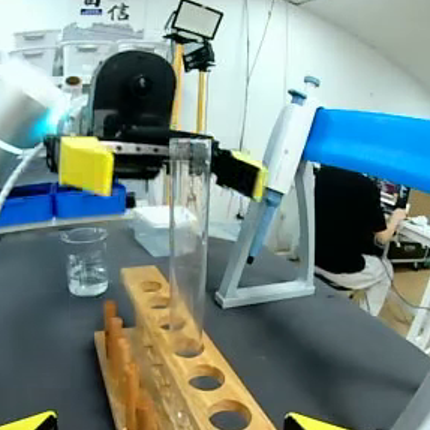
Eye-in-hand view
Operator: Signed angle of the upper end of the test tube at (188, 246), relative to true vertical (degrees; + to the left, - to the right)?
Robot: 1
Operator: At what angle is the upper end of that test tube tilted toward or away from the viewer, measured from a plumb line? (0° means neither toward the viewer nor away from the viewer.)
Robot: 0 deg
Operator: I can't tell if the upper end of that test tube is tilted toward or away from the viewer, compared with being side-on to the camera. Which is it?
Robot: toward
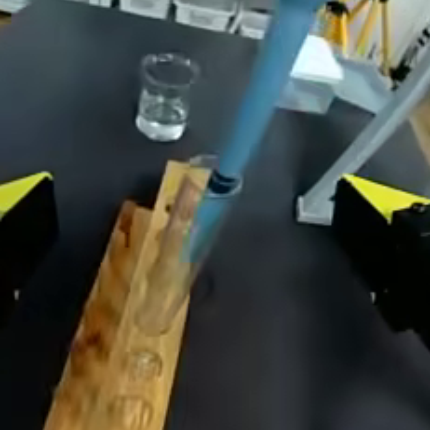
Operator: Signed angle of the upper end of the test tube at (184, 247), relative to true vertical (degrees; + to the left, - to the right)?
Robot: -2
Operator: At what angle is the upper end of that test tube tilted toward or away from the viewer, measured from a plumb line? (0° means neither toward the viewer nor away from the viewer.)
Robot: away by 5 deg
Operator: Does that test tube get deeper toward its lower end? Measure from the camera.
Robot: yes
